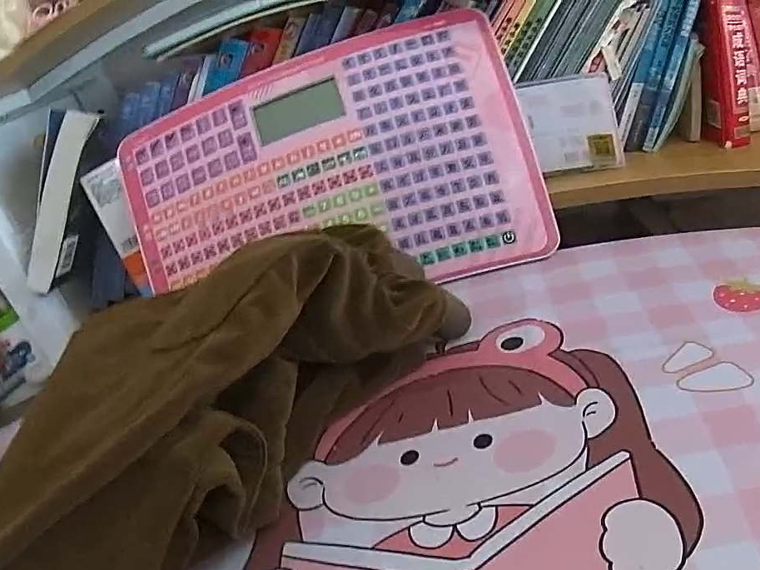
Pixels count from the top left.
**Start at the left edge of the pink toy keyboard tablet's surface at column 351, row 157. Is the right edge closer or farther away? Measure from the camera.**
closer

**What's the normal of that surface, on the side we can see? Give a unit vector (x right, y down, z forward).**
[-0.17, -0.02, -0.98]

